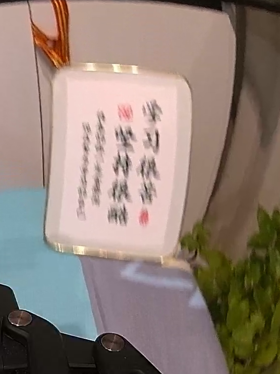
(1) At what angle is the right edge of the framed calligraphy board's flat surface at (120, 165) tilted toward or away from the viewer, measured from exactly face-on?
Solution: Away by 4°.
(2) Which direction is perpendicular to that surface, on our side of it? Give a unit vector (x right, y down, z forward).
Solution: x=0.13, y=0.15, z=-0.98
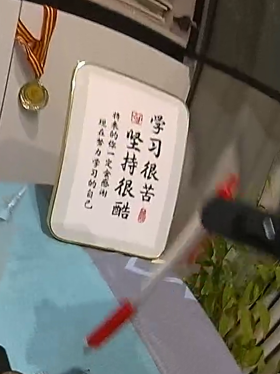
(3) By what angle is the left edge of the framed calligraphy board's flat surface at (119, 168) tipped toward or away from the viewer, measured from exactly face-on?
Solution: Toward by 27°.
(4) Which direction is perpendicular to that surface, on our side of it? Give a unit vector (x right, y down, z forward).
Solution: x=0.50, y=0.07, z=-0.86
